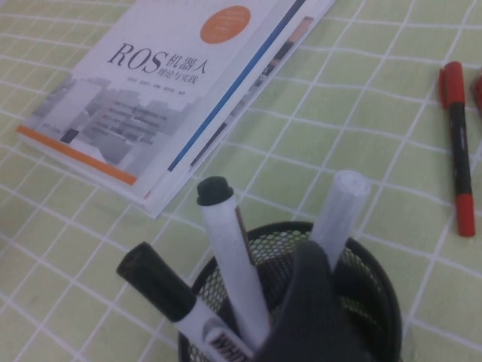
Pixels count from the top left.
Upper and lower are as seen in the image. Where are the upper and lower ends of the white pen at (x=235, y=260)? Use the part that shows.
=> (x=210, y=177) and (x=262, y=349)
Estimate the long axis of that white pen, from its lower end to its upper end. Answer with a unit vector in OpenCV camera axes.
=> (-0.25, -0.91, -0.33)
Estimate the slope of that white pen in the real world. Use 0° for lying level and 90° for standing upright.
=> 57 deg.
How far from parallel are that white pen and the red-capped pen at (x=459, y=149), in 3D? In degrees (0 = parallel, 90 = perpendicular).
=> 56 deg.
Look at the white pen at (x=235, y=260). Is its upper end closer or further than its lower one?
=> Closer.
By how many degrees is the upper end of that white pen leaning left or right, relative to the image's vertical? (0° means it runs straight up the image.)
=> Left by 17 deg.
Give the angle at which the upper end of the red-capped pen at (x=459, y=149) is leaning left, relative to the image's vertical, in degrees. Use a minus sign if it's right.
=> 6
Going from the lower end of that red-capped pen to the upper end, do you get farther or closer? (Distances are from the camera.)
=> Farther.
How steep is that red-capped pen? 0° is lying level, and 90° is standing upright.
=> 1 deg.
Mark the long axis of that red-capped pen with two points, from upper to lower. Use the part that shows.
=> (x=449, y=62) and (x=468, y=236)
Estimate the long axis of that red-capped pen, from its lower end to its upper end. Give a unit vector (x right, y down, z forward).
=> (0.15, -0.84, 0.52)
